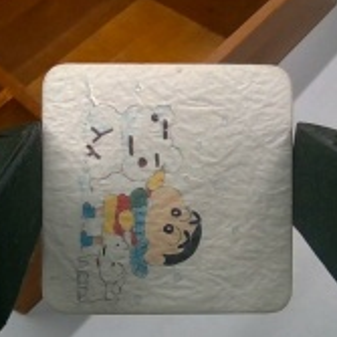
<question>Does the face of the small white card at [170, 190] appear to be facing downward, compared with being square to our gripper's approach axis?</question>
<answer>No.</answer>
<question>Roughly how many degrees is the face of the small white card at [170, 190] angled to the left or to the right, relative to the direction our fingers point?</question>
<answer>0°.</answer>
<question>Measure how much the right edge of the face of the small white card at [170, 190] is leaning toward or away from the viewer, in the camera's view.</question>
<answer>4° away.</answer>
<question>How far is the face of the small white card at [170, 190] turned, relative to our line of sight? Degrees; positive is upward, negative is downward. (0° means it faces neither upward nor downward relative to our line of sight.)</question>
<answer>-6</answer>
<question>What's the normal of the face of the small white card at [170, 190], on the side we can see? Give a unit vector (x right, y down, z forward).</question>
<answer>x=0.07, y=0.05, z=-1.00</answer>
